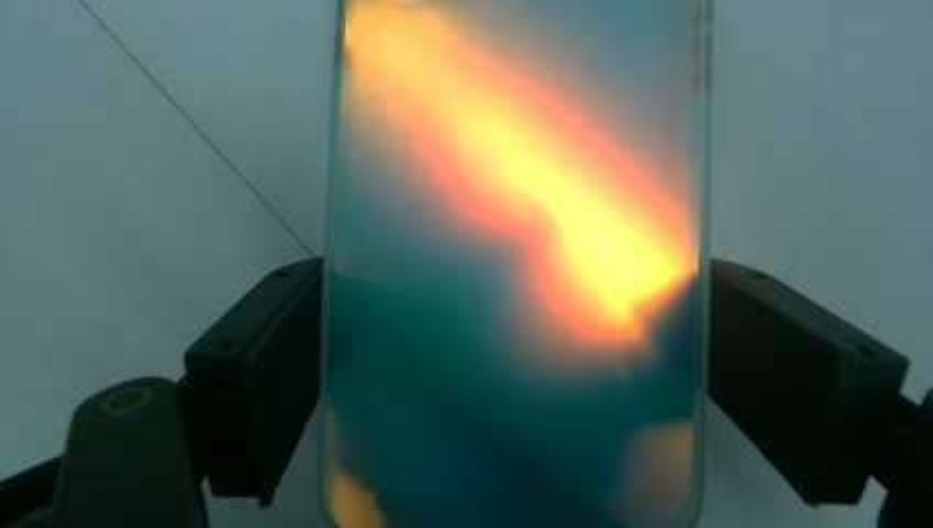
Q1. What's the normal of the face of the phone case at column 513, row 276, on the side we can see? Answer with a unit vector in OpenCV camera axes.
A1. [-0.02, -0.08, -1.00]

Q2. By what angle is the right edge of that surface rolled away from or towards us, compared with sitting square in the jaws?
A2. 2° towards

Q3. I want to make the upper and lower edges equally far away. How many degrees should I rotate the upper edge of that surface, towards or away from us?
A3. Turn it 3° towards us

